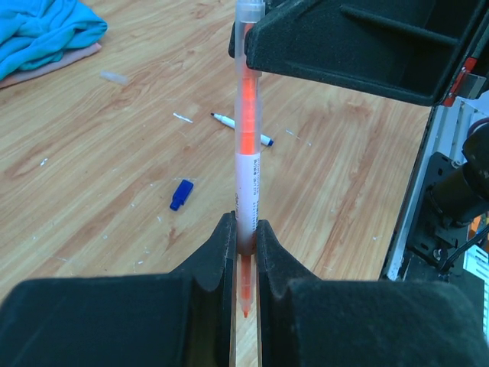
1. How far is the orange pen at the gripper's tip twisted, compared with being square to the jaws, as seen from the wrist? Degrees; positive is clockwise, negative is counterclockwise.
-2
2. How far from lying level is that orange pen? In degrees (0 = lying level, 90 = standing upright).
53°.
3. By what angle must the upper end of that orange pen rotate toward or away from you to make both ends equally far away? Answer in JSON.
{"turn": "away", "degrees": 25}
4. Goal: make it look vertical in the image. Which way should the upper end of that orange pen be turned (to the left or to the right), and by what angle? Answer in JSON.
{"turn": "right", "degrees": 1}
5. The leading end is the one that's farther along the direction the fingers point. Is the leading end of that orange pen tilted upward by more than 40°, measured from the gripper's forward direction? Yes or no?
Yes.
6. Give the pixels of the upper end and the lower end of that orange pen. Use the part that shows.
<244, 0> and <249, 316>
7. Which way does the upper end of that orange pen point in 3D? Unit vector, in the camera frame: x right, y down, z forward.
x=-0.02, y=-0.92, z=-0.39
